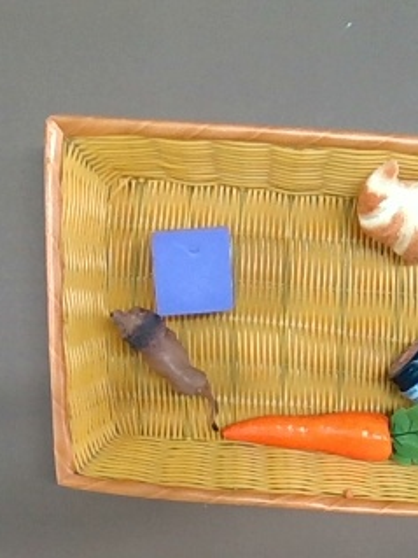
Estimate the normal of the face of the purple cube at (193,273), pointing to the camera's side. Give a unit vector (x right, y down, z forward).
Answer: (0.07, 0.05, -1.00)
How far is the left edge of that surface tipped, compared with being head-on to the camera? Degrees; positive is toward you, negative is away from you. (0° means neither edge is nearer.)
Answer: 3
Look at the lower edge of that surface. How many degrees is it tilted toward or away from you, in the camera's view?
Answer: away from me by 3°
